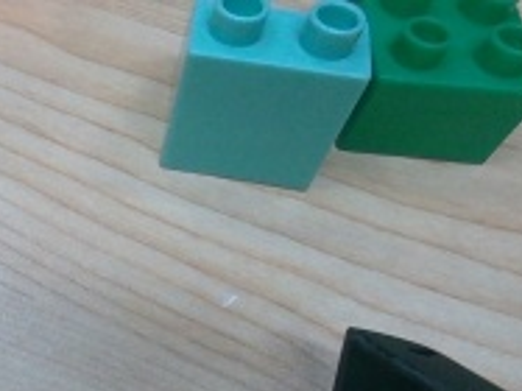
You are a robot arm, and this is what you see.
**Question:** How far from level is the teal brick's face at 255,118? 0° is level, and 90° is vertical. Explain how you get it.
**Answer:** Normal (right, down, forward): (0.00, 0.74, -0.67)
Up: (0.28, -0.65, -0.71)
Result: 90°

